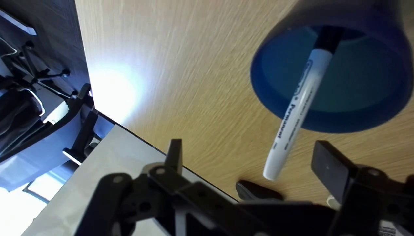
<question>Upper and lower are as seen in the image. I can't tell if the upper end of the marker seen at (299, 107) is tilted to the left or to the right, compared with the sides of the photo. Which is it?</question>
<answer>Right</answer>
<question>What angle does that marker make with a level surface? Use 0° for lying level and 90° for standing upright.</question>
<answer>50 deg</answer>
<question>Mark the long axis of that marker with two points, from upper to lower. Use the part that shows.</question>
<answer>(334, 25) and (268, 179)</answer>
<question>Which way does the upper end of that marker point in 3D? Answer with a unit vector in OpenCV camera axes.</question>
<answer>[0.34, -0.93, -0.14]</answer>
